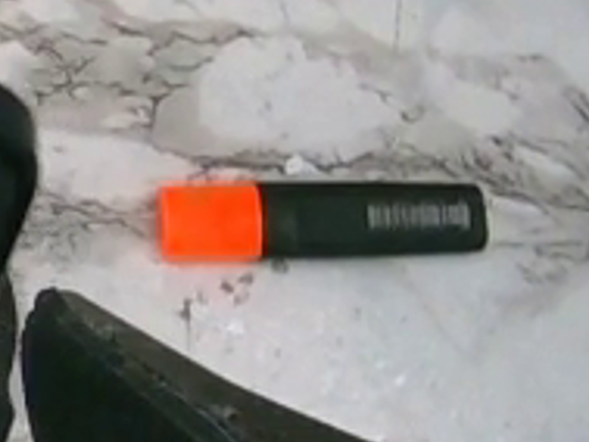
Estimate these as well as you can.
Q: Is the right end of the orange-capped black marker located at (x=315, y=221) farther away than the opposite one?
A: Yep.
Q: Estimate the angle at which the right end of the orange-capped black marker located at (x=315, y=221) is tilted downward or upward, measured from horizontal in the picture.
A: 0 degrees.
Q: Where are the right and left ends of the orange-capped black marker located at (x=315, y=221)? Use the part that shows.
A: (x=486, y=220) and (x=159, y=222)
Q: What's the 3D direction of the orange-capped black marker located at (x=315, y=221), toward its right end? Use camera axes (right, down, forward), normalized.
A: [0.96, -0.01, 0.27]
